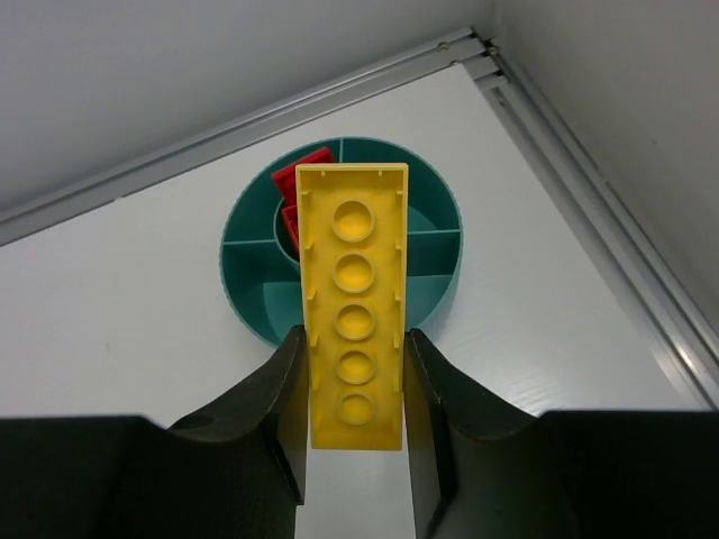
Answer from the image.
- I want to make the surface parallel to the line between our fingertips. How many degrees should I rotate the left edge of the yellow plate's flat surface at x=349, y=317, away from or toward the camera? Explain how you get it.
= Normal (right, down, forward): [0.01, 0.24, -0.97]
Line between the fingertips: [1.00, -0.01, -0.01]
Result: turn it away from the camera by 1 degree
